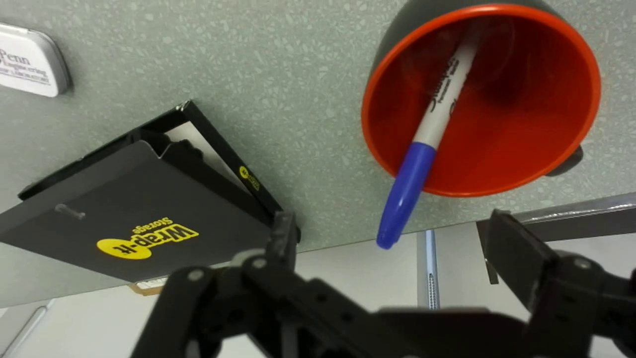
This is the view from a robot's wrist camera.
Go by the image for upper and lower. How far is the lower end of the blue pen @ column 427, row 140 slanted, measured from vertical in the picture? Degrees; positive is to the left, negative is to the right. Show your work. Ends: lower column 380, row 247; upper column 481, row 16
Result: 24
